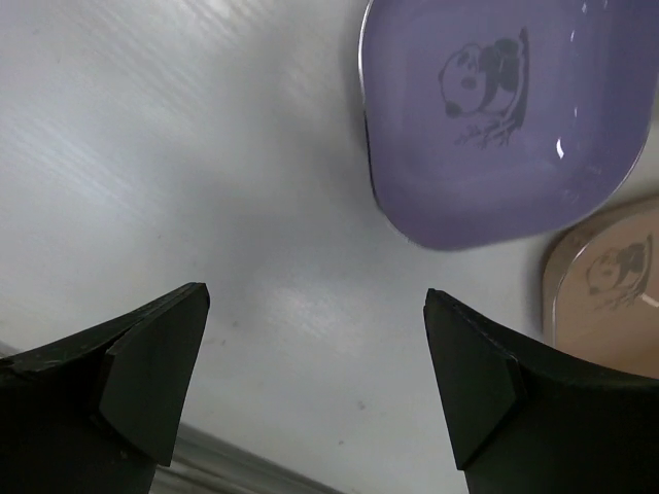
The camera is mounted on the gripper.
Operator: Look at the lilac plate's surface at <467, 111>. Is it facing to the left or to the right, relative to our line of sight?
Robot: To the right
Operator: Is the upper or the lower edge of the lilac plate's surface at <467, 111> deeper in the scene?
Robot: The lower edge
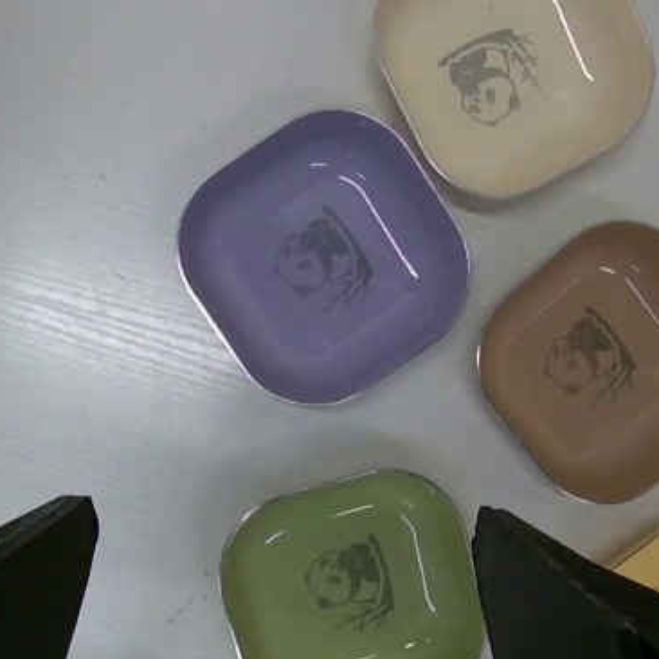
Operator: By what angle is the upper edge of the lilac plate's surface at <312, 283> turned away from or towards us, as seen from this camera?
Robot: 8 degrees away from us
